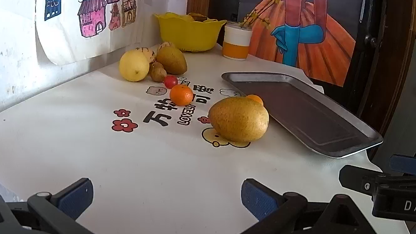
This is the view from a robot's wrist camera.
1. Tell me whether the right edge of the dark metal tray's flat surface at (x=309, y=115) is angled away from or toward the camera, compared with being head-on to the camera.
away from the camera
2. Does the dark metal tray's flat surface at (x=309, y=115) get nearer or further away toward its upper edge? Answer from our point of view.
further away
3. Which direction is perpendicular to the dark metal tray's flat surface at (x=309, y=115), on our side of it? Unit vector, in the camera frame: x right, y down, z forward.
(0.12, -0.87, -0.47)
